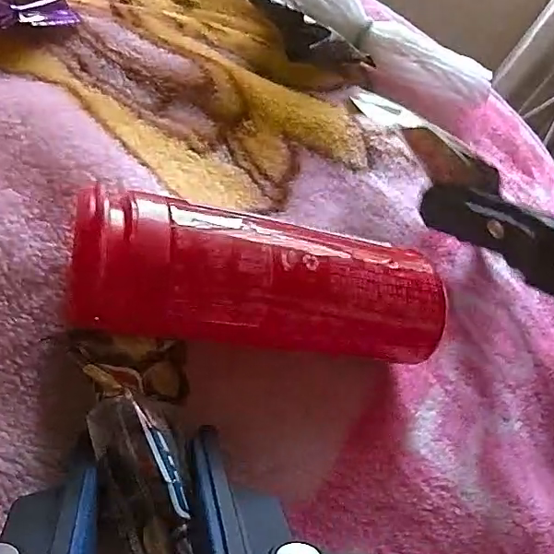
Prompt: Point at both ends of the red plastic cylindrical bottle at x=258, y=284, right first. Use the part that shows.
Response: x=445, y=319 and x=68, y=253

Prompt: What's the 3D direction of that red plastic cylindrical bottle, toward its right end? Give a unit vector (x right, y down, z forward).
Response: (0.88, 0.16, 0.45)

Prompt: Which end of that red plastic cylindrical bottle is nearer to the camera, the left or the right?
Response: Left.

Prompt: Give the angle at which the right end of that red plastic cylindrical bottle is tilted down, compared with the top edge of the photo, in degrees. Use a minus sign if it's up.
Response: 10

